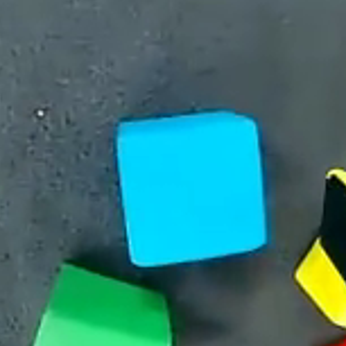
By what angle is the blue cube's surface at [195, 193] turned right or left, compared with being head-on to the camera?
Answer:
Right by 5°.
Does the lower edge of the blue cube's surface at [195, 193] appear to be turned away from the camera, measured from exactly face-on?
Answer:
Yes.
